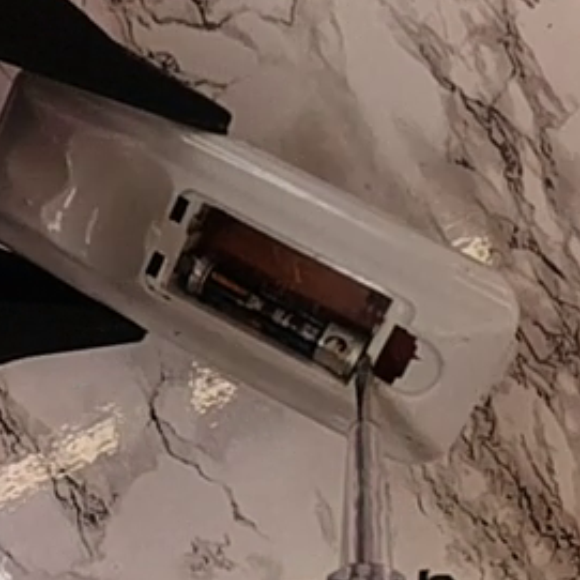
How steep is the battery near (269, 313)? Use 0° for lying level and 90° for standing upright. 16°
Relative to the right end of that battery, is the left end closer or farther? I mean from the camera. Farther
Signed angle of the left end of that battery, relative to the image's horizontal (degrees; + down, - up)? -28
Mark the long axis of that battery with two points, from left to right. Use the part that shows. (180, 265) and (360, 359)
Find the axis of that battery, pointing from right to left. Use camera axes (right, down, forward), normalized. [-0.88, -0.45, 0.17]
